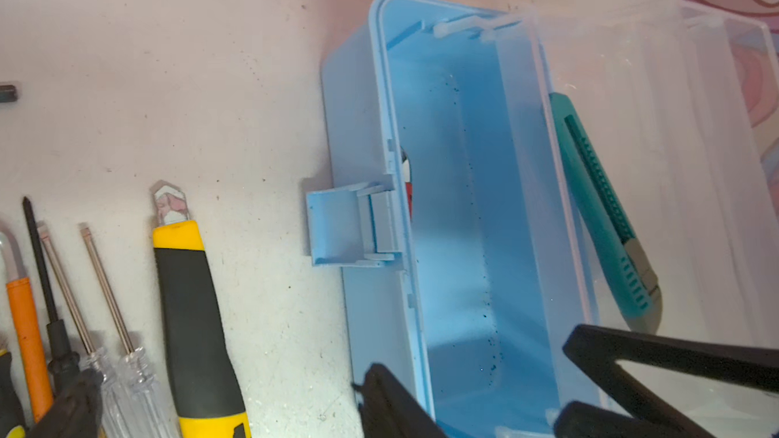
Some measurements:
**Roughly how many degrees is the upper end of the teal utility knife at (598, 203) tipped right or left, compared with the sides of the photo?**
Left by 23 degrees

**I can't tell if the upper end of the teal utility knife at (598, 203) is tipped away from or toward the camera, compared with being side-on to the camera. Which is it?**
Toward

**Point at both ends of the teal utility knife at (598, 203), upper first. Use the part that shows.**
(552, 92) and (652, 333)

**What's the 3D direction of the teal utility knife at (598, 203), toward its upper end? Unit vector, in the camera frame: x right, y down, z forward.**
x=-0.34, y=-0.92, z=-0.18

